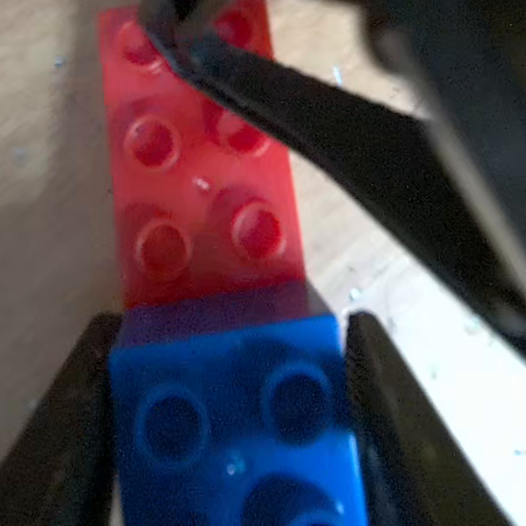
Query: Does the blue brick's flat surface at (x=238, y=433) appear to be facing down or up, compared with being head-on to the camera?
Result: Down
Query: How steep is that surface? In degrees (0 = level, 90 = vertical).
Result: 4°
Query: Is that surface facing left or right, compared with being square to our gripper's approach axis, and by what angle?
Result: 4° right
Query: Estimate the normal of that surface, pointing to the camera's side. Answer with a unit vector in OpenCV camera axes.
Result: (0.13, 0.23, -0.97)
